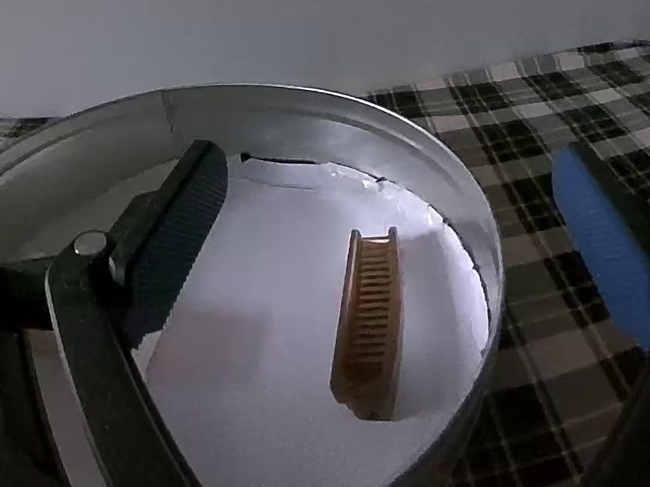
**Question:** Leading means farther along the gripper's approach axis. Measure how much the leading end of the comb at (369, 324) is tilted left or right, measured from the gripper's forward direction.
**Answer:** 1° right

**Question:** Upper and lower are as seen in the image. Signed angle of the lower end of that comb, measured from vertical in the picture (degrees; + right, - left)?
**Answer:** -3

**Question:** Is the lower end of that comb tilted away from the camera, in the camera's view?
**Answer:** No

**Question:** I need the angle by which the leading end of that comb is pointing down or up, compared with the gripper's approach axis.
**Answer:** 4° up

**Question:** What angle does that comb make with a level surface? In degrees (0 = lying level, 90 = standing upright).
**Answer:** 2°

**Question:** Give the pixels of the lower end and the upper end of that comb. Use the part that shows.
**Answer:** (363, 420) and (375, 226)

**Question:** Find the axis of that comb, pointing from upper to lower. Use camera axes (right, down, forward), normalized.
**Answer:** (-0.13, 0.72, -0.68)

